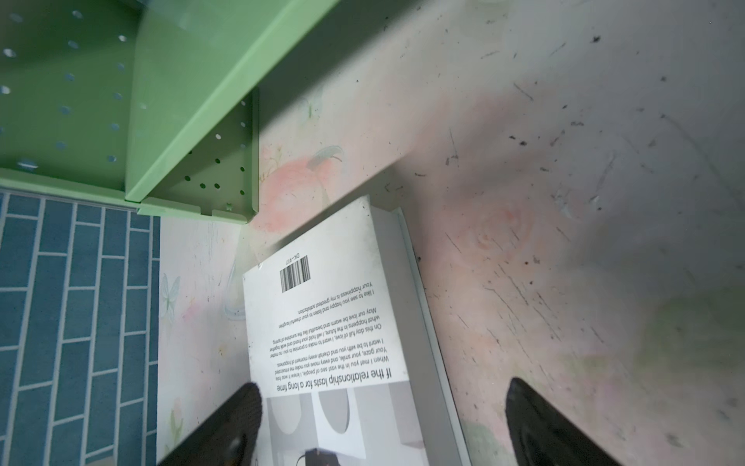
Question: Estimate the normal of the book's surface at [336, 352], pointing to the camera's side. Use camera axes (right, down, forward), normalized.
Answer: x=-0.63, y=-0.10, z=-0.77

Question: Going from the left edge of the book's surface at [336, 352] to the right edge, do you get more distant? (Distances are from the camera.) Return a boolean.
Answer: False

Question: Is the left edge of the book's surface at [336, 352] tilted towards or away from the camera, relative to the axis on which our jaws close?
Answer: Away from the camera.

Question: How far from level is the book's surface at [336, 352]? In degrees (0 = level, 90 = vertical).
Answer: 2°.

